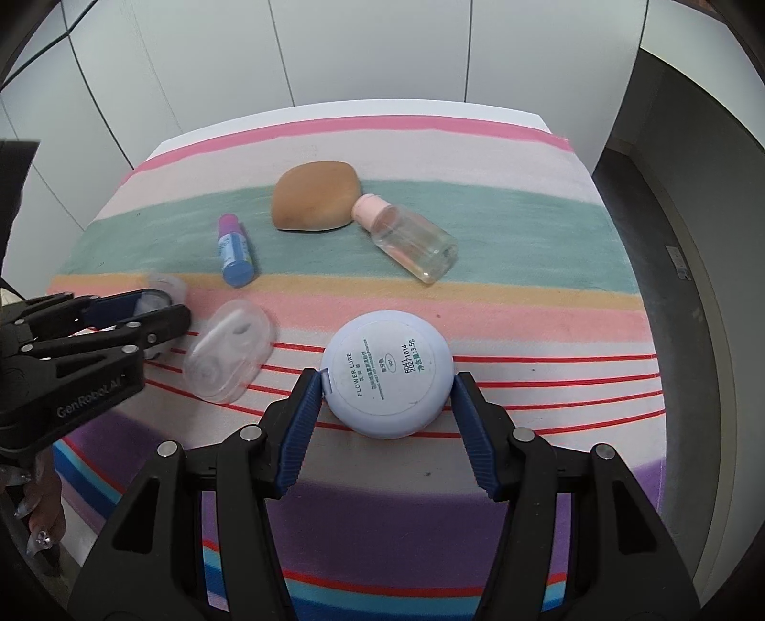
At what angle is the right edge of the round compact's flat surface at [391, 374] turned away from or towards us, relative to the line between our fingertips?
towards us by 4°

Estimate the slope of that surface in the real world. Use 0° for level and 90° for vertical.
0°

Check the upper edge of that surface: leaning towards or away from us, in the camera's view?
away from us

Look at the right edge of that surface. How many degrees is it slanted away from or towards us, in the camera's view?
towards us by 3°

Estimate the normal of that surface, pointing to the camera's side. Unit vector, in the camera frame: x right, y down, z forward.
(-0.07, -0.46, -0.89)

